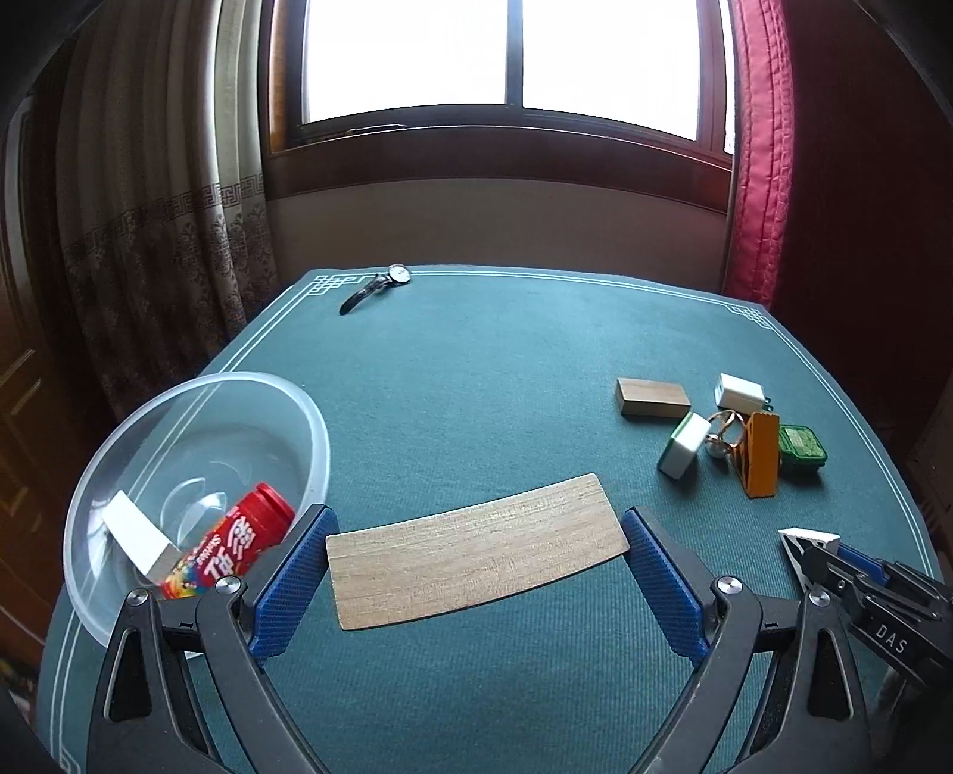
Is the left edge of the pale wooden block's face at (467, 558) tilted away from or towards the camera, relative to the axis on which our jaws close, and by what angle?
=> Towards by 2 degrees.
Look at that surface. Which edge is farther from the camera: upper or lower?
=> Upper.
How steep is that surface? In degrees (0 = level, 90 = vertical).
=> 7 degrees.
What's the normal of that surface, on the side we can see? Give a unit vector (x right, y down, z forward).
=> [0.05, -0.71, -0.70]
